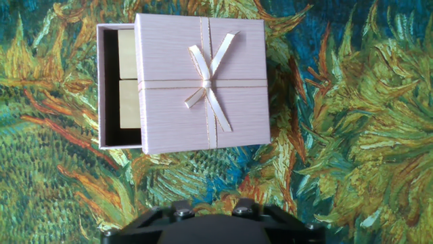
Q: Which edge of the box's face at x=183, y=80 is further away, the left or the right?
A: right
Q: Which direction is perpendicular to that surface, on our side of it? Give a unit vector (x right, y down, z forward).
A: (0.31, -0.02, -0.95)
